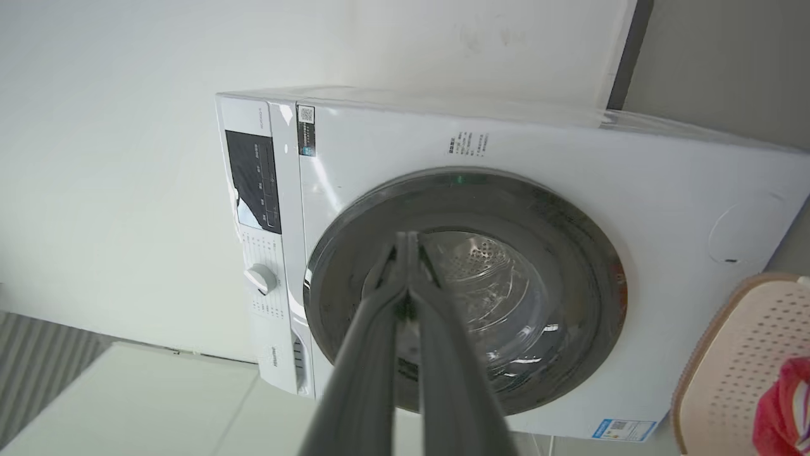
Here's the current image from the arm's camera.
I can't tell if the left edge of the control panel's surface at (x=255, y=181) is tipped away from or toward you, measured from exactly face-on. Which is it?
away
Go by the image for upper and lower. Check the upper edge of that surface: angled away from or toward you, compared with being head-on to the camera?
toward
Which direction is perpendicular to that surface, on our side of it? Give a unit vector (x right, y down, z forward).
(-0.28, 0.41, -0.87)
